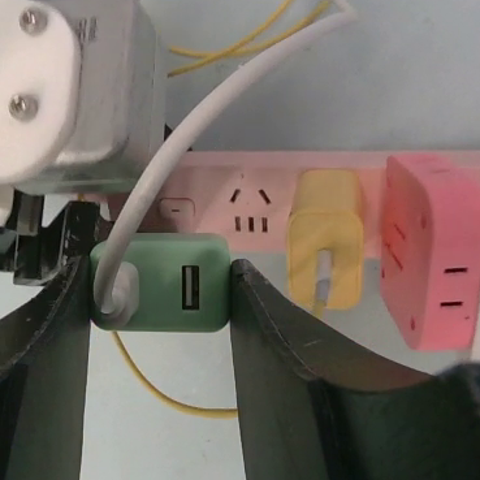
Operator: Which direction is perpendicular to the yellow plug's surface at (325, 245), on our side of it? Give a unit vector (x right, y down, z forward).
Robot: [-0.13, 0.31, -0.94]
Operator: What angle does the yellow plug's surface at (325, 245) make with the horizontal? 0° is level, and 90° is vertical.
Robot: 21°
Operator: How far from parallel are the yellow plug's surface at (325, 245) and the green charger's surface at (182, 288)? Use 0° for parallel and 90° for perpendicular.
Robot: 25°
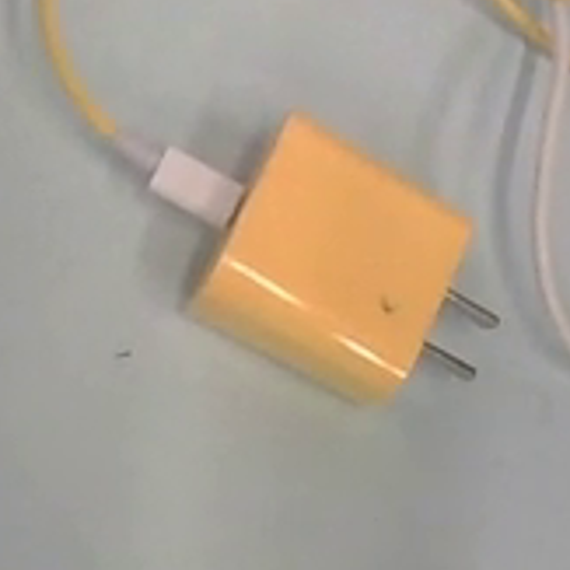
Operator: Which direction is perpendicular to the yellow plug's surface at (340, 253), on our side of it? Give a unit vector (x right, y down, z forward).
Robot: [0.25, -0.25, -0.94]
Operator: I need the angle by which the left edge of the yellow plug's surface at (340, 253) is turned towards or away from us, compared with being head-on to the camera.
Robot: towards by 17°
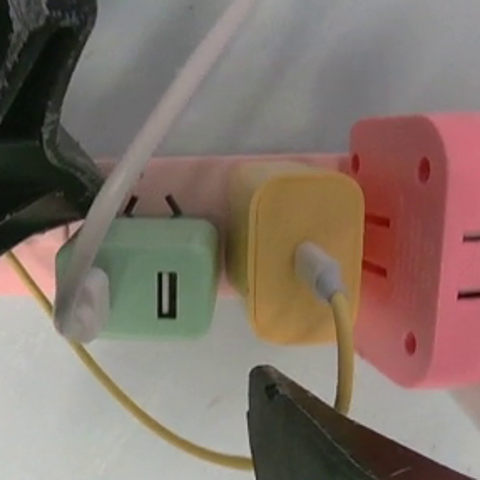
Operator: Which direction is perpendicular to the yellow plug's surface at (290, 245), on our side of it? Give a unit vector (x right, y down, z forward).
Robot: [0.12, 0.10, -0.99]
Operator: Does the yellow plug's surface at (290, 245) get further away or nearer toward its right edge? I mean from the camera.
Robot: further away
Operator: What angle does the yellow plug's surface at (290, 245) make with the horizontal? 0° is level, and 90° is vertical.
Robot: 6°
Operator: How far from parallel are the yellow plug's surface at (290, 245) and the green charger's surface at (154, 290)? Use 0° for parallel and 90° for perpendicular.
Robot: 3°
